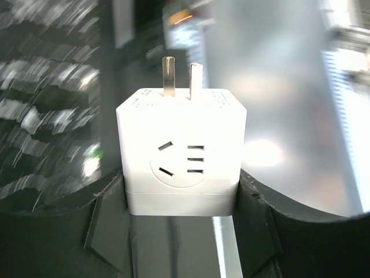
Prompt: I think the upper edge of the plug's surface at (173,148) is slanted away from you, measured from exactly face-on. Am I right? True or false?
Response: False

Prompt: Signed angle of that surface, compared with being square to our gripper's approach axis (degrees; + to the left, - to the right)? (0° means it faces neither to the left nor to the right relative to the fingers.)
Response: 0

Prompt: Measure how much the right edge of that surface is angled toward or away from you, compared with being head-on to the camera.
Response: Toward by 3°

